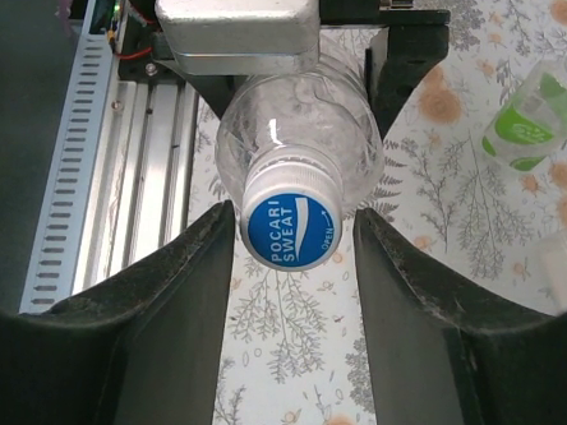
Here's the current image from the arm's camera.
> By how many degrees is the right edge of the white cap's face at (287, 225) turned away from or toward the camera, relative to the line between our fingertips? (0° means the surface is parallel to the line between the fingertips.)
0°.
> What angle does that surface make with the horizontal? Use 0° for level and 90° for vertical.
48°.
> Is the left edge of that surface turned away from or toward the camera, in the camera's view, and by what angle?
Away from the camera by 2°.
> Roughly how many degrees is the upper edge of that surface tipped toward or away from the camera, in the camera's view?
Toward the camera by 31°.
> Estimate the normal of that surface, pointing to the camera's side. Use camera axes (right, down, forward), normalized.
x=-0.03, y=0.49, z=-0.87
